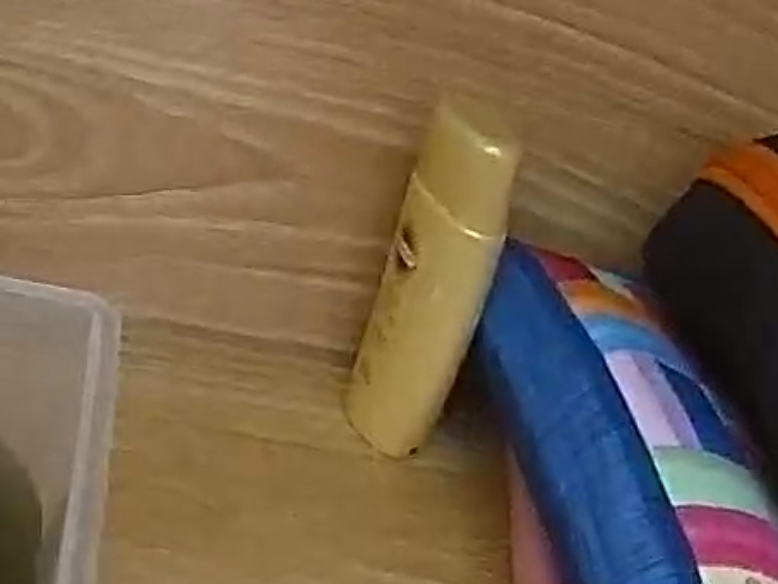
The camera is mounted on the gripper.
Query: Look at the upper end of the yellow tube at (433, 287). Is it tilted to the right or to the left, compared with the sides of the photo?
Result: Right
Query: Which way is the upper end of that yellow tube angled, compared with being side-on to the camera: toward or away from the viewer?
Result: Toward
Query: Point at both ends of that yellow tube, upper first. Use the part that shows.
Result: (480, 116) and (375, 454)
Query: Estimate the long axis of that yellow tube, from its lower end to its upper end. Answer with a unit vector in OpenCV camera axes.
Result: [0.30, -0.85, -0.43]
